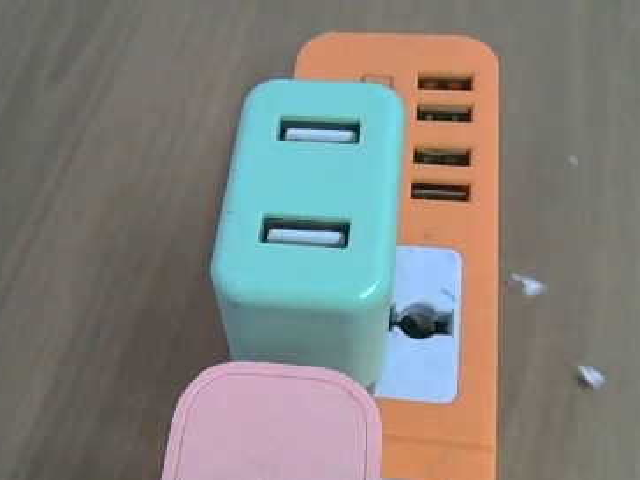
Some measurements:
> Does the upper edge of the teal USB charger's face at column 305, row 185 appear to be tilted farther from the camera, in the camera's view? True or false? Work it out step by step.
Normal (right, down, forward): [0.02, -0.51, -0.86]
Result: true
